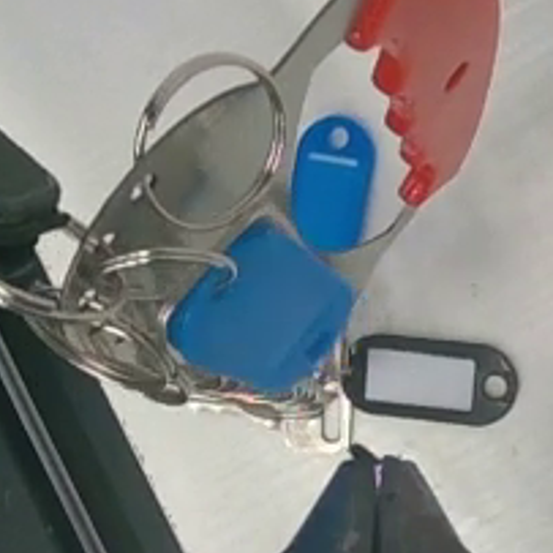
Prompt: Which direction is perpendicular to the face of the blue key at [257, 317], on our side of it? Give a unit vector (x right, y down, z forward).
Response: (0.63, 0.42, -0.65)

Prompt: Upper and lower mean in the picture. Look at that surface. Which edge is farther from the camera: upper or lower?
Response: The lower edge

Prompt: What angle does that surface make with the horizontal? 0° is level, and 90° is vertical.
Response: 69°

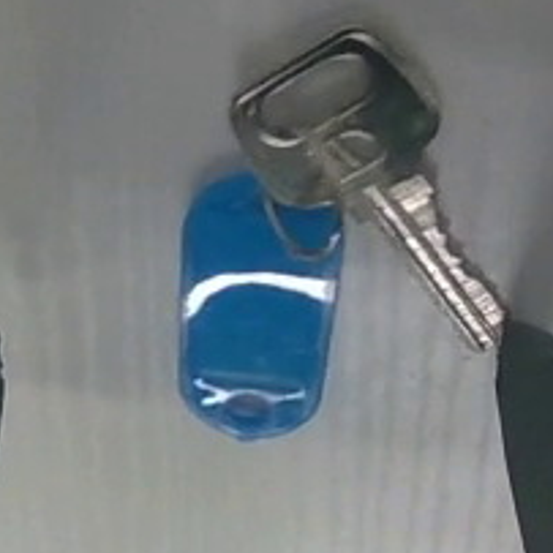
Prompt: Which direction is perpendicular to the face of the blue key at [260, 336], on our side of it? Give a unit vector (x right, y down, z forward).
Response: (-0.14, 0.57, -0.81)

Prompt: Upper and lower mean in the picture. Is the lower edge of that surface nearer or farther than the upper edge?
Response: Farther

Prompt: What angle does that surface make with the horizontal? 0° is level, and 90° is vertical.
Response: 4°

